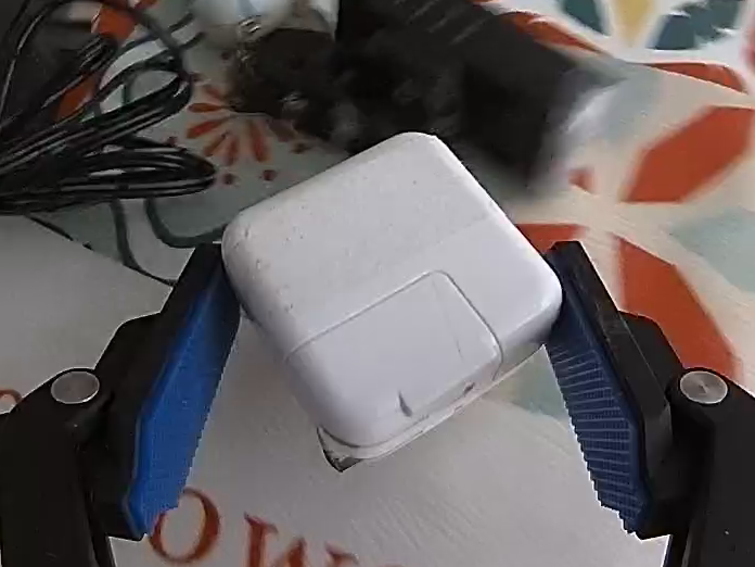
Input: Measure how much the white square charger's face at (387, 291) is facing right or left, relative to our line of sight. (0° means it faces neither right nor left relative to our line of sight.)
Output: Right by 3°.
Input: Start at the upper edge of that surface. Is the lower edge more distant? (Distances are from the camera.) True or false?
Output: False.
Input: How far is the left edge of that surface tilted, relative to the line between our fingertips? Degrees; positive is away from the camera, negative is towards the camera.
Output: -2
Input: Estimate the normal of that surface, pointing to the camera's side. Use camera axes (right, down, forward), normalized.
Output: [0.03, -0.38, -0.92]
